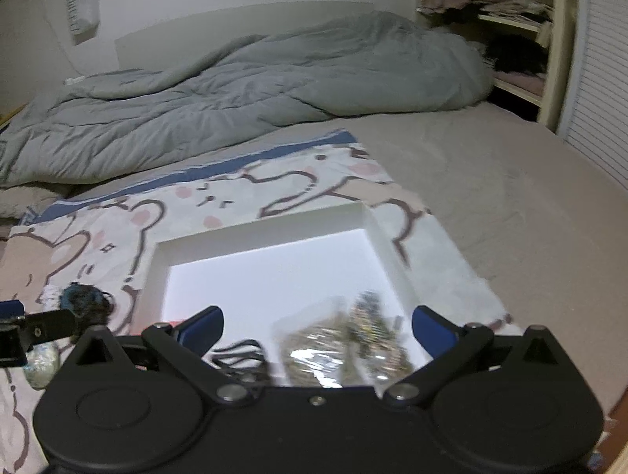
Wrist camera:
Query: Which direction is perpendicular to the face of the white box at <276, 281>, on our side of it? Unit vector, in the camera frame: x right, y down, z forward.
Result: x=-0.08, y=-0.73, z=-0.68
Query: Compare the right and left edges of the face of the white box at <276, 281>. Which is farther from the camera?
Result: The left edge
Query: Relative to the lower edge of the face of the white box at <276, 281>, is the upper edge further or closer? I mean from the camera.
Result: Further
